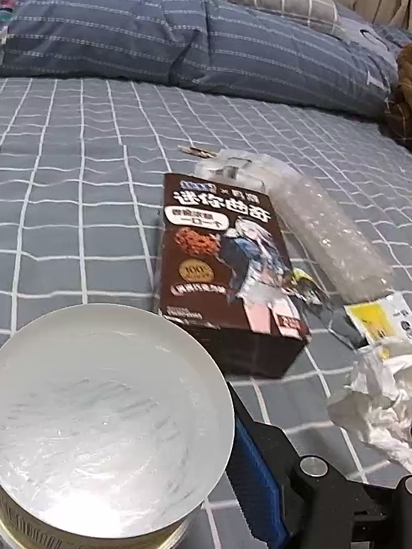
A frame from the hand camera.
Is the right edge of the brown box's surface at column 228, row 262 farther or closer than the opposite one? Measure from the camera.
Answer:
Farther.
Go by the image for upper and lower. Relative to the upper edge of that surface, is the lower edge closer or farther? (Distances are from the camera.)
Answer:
Closer.
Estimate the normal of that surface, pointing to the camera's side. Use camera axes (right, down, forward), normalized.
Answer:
[0.26, -0.69, -0.67]
